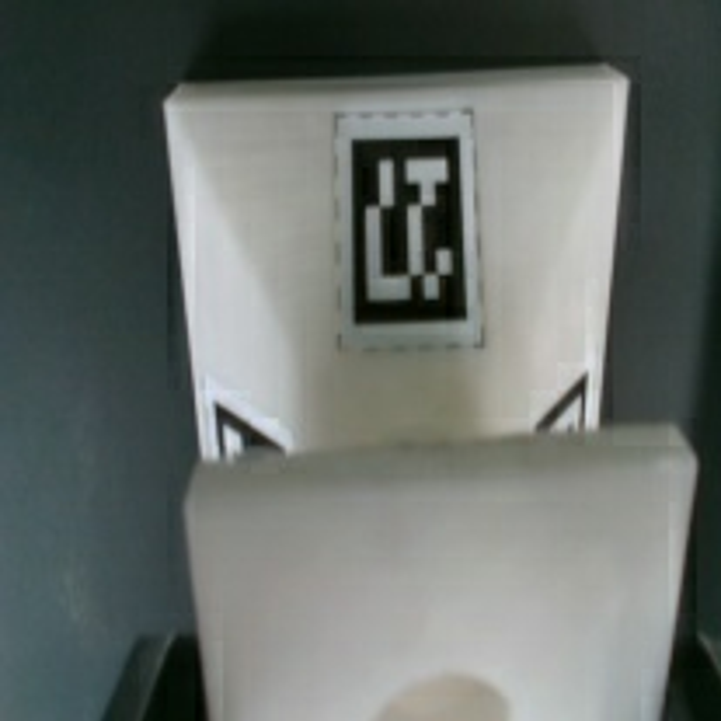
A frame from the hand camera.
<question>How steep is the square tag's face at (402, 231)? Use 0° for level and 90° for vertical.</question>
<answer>15 deg</answer>
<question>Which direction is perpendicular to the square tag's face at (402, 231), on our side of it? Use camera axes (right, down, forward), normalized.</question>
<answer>x=0.00, y=0.14, z=-0.99</answer>
